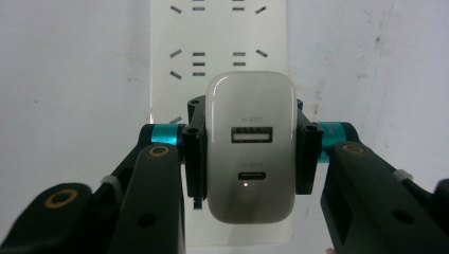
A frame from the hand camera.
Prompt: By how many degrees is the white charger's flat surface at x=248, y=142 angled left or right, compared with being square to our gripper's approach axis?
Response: Left by 1°.

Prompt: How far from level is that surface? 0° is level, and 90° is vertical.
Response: 6°.

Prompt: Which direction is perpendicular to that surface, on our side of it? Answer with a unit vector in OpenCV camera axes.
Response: x=-0.01, y=0.06, z=-1.00

